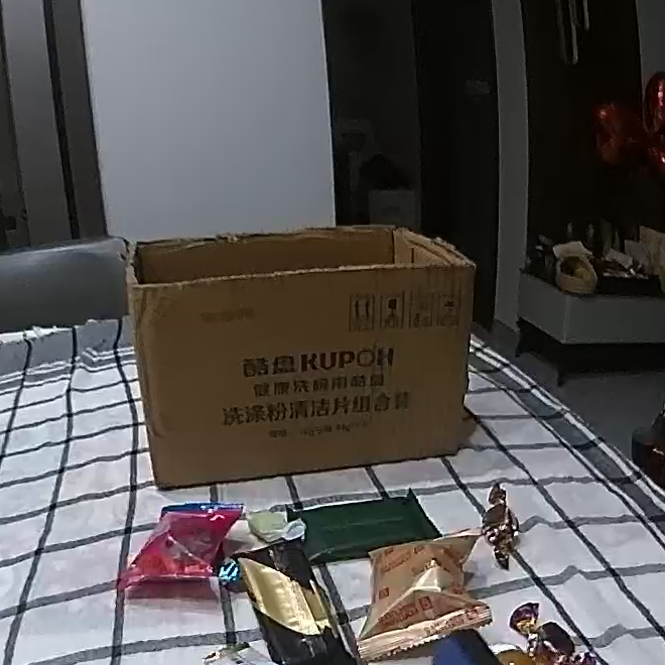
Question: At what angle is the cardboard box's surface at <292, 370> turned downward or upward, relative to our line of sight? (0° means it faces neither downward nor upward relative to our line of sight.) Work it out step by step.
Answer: Normal (right, down, forward): [0.27, 0.35, -0.90]
Result: 24° downward

